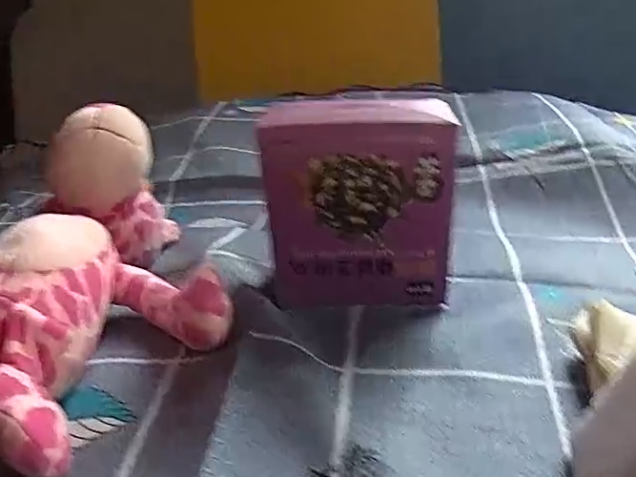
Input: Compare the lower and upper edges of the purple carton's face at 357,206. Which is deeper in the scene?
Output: Lower
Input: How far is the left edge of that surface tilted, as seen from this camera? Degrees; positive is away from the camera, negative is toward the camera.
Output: 0
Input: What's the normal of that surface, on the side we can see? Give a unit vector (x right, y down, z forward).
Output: (-0.05, 0.42, -0.91)
